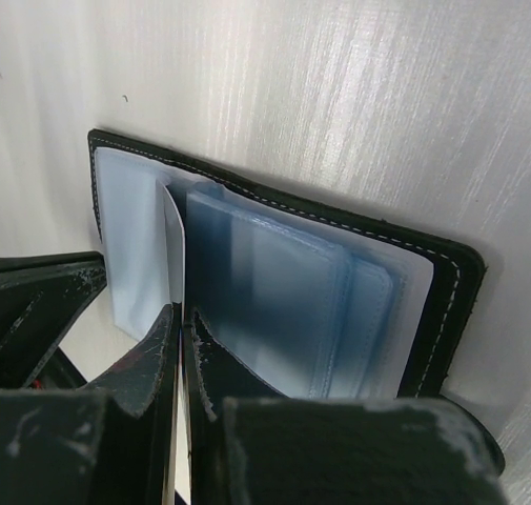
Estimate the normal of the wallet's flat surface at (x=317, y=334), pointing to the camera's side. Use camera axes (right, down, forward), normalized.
(-0.59, 0.32, -0.74)

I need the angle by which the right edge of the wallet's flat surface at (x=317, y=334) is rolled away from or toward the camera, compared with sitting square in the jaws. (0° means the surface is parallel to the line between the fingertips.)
Toward the camera by 46 deg

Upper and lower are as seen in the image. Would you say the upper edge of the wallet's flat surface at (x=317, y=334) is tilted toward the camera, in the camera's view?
Yes

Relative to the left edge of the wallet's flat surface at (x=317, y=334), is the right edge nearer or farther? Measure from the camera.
Nearer

